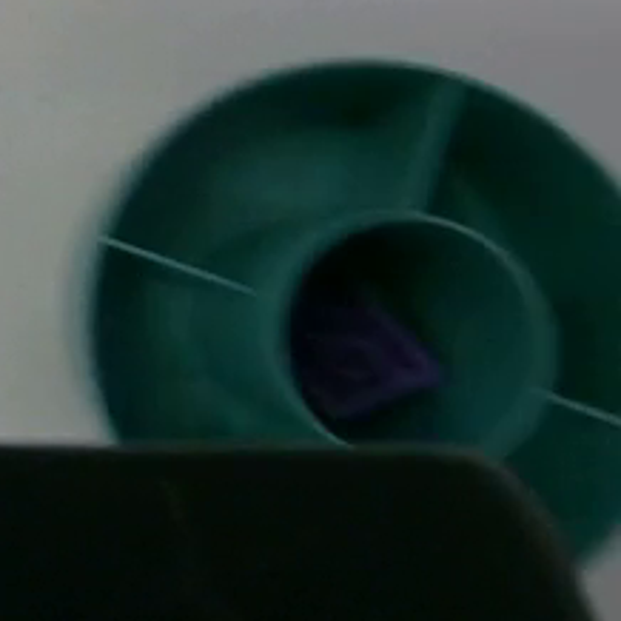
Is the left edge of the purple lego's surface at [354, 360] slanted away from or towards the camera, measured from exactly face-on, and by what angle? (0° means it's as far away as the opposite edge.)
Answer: Towards the camera by 4 deg.
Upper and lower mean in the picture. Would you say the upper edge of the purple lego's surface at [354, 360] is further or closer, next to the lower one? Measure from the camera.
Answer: Further.
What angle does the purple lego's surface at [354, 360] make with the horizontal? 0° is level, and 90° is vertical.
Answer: 39 deg.
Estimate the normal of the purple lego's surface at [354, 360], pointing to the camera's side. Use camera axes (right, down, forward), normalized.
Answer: [0.03, -0.58, -0.82]
